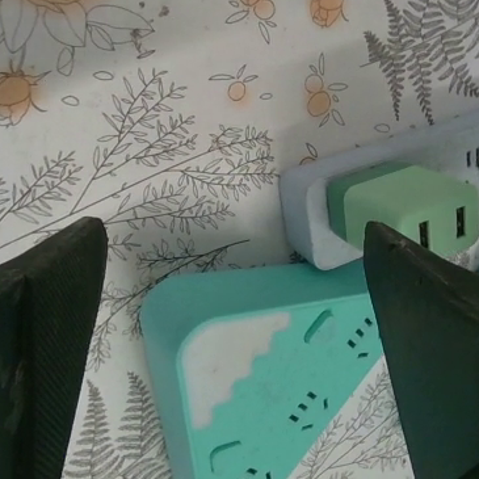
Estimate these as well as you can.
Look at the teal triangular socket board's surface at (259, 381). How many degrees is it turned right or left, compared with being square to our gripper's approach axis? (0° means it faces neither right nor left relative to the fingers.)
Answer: 37 degrees right.
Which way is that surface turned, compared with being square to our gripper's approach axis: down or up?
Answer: Up.
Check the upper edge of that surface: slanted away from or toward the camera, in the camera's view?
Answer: Toward.
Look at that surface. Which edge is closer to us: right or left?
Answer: Left.
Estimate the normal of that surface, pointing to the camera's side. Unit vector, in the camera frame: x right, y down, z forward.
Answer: (0.55, 0.42, -0.72)
